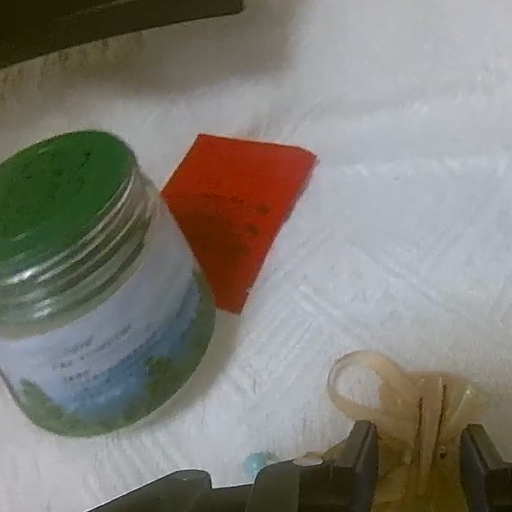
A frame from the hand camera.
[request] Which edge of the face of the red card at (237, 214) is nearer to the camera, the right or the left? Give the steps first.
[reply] Normal (right, down, forward): [-0.21, -0.65, -0.73]
Result: Right
